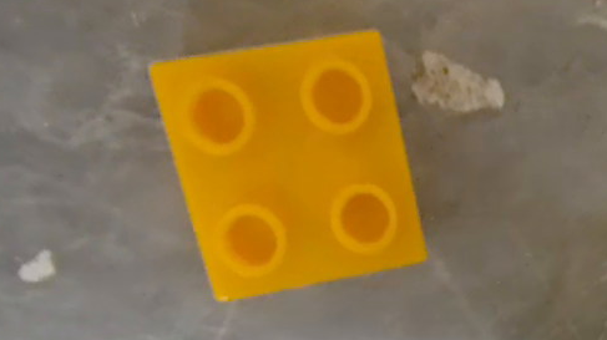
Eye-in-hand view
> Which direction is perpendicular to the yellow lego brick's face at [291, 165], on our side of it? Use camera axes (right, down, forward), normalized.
x=-0.06, y=0.04, z=-1.00
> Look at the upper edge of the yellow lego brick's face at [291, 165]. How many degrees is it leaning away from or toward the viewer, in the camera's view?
2 degrees toward
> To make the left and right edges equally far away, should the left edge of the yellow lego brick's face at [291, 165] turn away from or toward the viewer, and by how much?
Turn it 4 degrees toward the viewer
